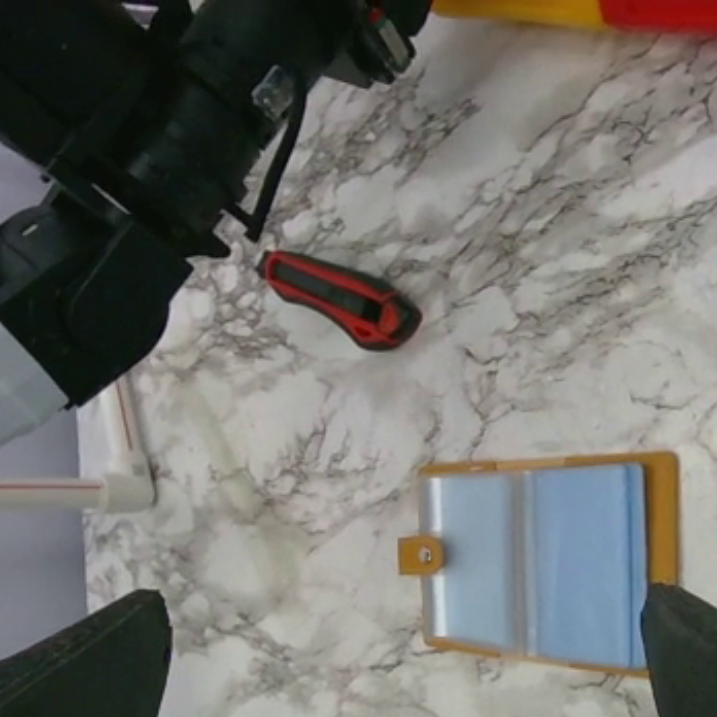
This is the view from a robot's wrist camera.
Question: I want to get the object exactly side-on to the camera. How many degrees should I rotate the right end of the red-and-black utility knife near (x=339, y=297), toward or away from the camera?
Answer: Turn it 51 degrees away from the camera

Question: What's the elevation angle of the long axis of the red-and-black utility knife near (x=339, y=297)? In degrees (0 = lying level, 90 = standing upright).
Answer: 1 degree

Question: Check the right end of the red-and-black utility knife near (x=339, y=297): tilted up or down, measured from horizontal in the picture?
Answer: Down

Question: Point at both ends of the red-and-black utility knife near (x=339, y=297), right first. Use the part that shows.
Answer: (x=415, y=332) and (x=260, y=261)

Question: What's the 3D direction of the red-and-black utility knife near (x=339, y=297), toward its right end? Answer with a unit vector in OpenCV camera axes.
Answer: [0.60, 0.31, -0.74]

